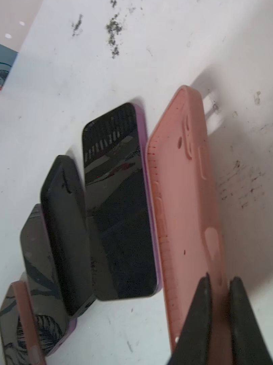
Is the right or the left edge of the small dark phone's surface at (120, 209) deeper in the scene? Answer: left
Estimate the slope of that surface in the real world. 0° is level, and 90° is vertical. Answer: 2 degrees
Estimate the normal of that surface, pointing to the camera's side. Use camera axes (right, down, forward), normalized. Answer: (-0.77, -0.03, -0.63)
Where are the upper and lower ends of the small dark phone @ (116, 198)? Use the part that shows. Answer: (110, 102) and (123, 303)
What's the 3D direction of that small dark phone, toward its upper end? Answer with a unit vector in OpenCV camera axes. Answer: (-0.09, -0.98, 0.16)
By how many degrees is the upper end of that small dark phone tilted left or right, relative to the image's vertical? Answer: 3 degrees left
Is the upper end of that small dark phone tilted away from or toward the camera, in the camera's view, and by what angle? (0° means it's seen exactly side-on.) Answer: 7 degrees away
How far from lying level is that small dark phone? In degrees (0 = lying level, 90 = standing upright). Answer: 1 degree
